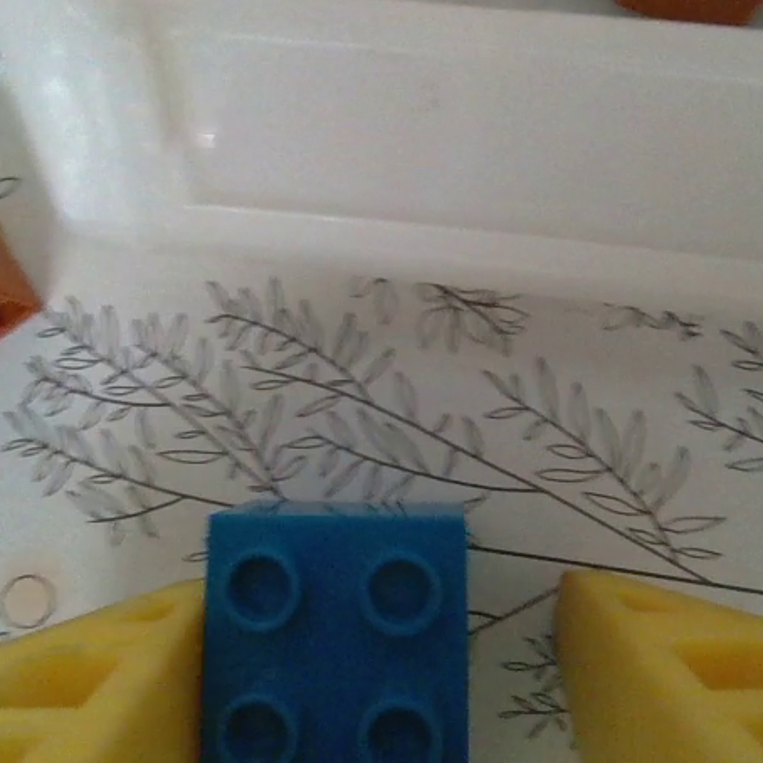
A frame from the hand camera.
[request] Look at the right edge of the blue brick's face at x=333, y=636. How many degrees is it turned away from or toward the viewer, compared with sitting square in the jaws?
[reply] 2 degrees toward the viewer
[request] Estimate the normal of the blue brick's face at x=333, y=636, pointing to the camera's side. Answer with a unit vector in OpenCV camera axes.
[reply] (-0.05, -0.09, -0.99)
